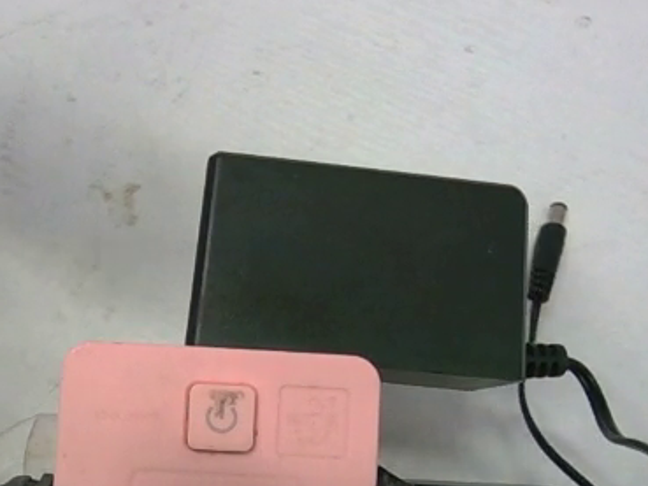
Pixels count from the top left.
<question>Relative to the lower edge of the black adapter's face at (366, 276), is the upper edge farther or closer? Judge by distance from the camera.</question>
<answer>farther</answer>
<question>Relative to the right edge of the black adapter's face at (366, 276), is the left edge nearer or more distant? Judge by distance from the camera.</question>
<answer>nearer</answer>
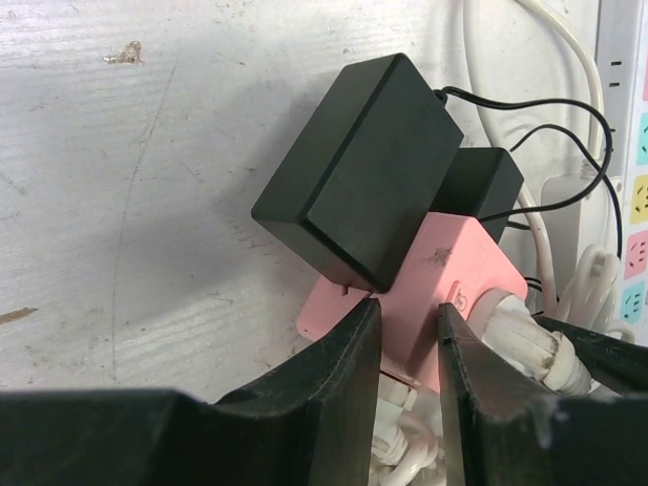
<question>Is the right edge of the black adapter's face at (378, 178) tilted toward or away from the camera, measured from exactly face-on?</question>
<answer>away</answer>
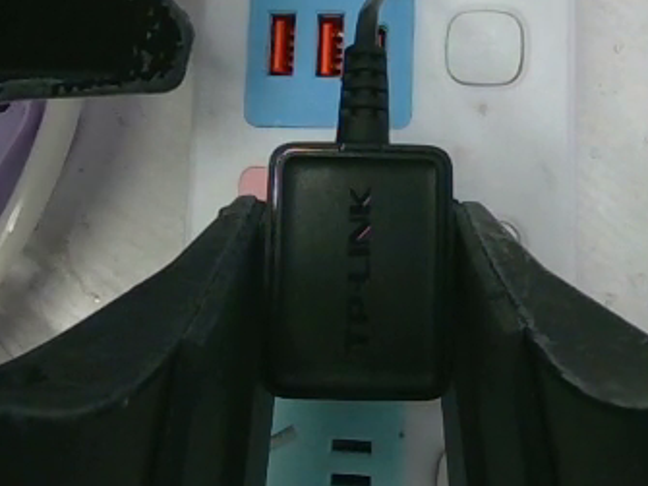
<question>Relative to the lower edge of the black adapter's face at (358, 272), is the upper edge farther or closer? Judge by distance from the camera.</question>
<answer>farther</answer>
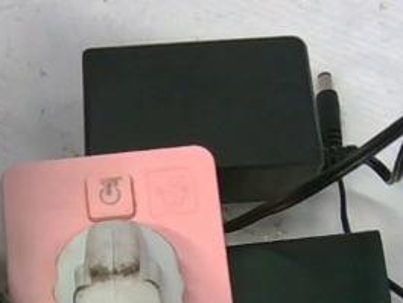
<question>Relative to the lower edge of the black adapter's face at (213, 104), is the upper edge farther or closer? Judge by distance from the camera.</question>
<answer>farther</answer>
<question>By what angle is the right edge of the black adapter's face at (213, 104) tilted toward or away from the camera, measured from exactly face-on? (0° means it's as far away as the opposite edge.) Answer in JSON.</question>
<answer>{"direction": "toward", "degrees": 1}</answer>
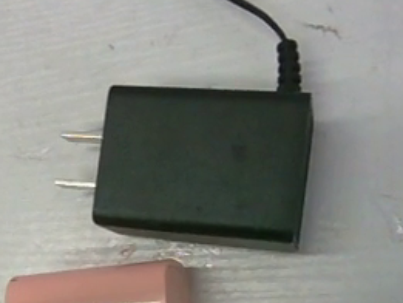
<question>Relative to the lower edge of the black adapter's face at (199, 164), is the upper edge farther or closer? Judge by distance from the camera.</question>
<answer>farther</answer>
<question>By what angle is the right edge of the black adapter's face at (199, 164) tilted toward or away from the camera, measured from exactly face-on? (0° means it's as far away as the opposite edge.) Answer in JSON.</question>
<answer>{"direction": "toward", "degrees": 11}</answer>
